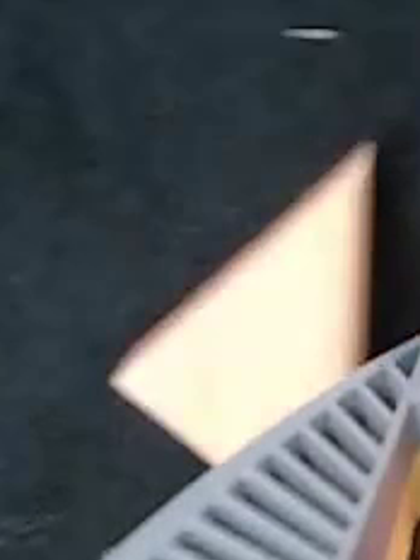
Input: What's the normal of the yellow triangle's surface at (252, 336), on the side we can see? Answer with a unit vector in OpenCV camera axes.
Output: [-0.18, 0.38, -0.91]
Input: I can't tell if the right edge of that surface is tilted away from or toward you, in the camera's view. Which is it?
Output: Toward me
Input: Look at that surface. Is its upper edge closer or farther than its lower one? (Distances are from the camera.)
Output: Closer
